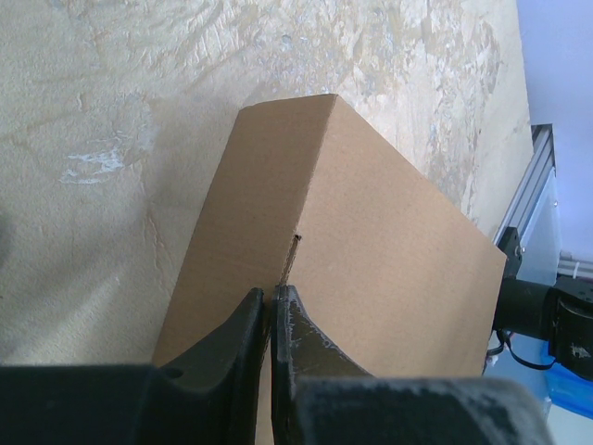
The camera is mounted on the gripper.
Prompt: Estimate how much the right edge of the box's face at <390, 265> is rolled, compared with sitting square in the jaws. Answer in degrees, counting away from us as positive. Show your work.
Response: Normal (right, down, forward): x=0.71, y=0.11, z=-0.70
Line between the fingertips: x=1.00, y=0.01, z=0.02
Result: 44

